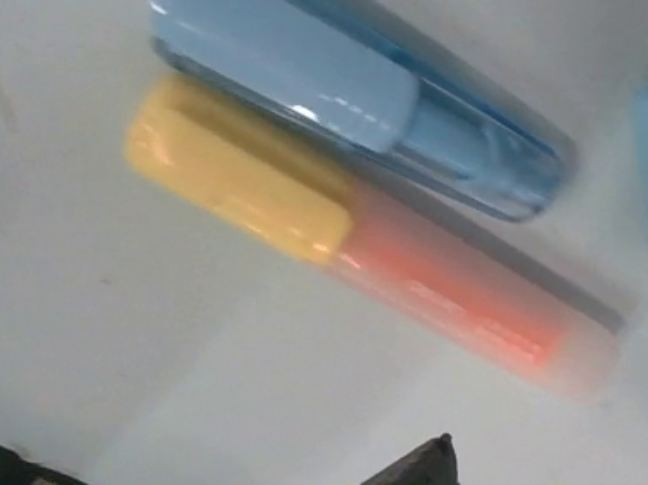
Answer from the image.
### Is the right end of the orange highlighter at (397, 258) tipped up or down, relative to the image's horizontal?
down

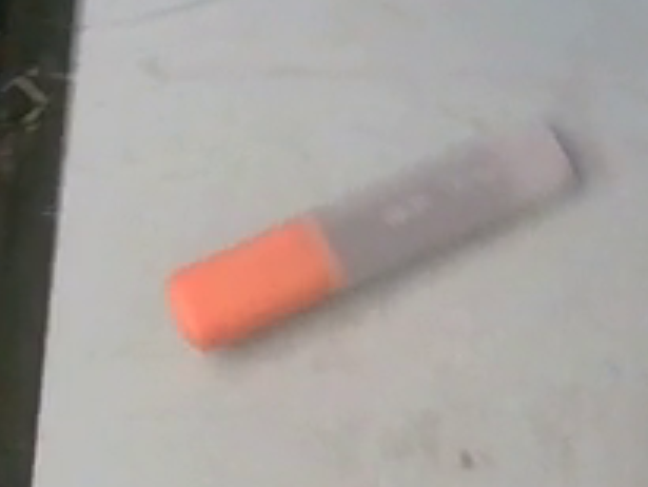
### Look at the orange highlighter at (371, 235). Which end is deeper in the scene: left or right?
right

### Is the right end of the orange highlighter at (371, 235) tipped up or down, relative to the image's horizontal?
up

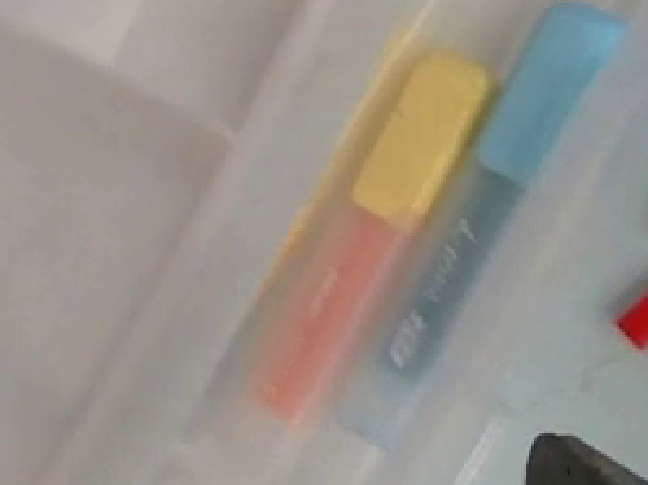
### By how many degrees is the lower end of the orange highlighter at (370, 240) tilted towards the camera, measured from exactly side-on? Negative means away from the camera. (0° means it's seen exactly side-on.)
-5

